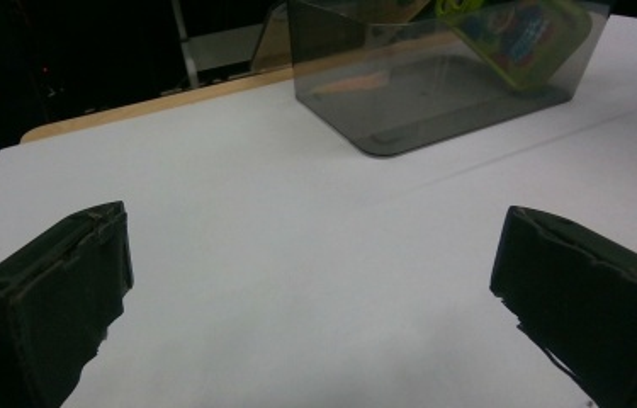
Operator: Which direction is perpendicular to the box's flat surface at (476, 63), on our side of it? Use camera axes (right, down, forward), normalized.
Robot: (0.45, 0.56, -0.70)
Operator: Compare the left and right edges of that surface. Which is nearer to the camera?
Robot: the left edge
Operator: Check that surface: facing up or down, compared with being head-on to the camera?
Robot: down
